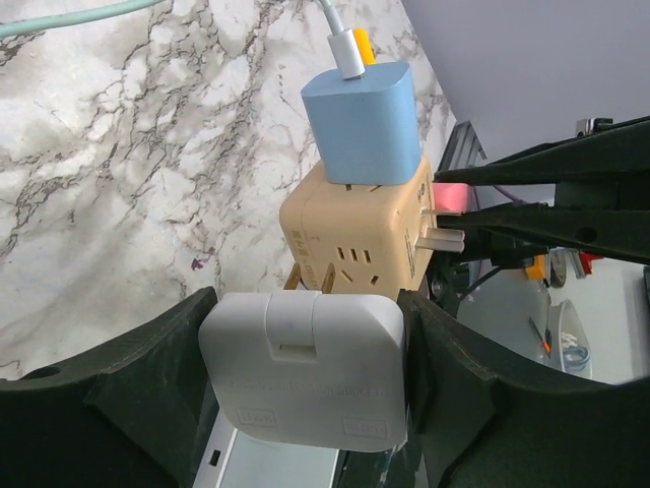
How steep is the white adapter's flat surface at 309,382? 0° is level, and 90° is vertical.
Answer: 68 degrees
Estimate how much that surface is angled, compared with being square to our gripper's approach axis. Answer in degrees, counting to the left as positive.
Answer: 14
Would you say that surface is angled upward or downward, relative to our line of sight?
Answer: Down
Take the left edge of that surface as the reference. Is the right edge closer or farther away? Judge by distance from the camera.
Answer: Closer
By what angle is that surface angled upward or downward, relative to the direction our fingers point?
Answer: 29 degrees up
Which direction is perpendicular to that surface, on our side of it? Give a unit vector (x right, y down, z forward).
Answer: (-0.22, 0.34, -0.92)
